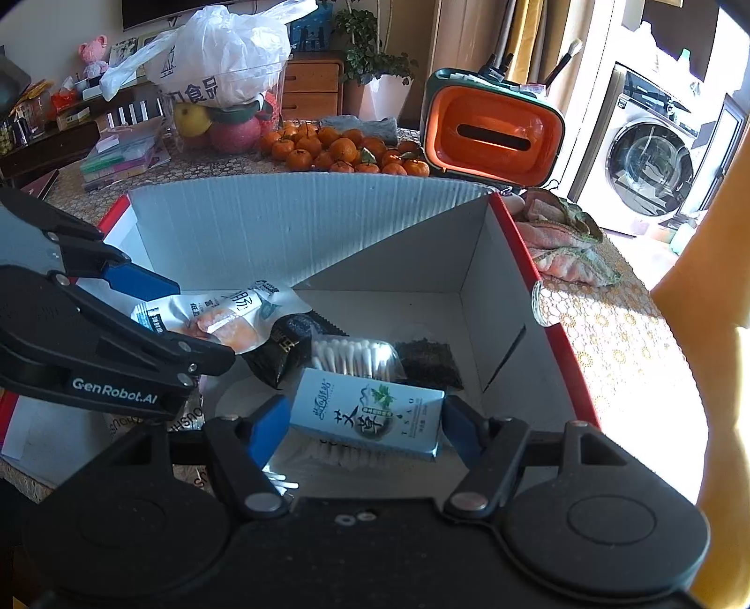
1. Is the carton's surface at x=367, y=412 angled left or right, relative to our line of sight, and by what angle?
left by 9°
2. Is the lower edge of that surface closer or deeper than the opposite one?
closer
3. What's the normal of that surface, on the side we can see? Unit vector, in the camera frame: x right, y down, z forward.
[-0.13, -0.59, -0.80]
